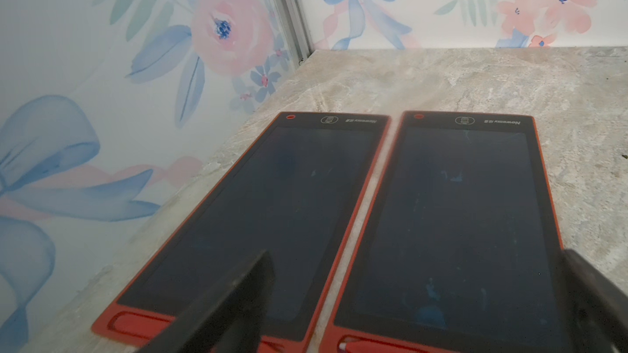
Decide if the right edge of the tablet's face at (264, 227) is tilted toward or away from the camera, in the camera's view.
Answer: toward the camera
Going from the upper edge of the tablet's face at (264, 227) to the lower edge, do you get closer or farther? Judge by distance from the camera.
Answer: closer
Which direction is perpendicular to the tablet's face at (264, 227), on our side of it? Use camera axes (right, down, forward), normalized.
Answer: (-0.29, -0.70, -0.65)
